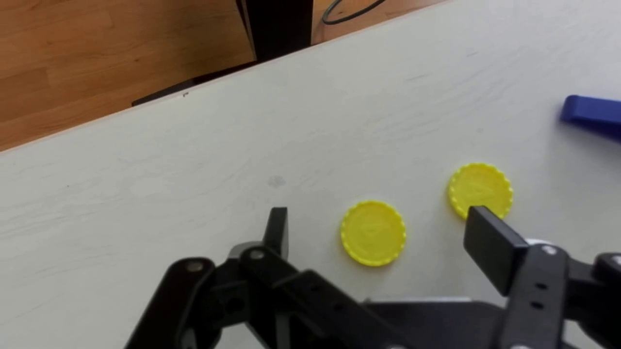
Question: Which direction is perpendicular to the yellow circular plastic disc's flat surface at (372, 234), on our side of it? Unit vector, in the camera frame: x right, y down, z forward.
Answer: [0.00, -0.24, -0.97]

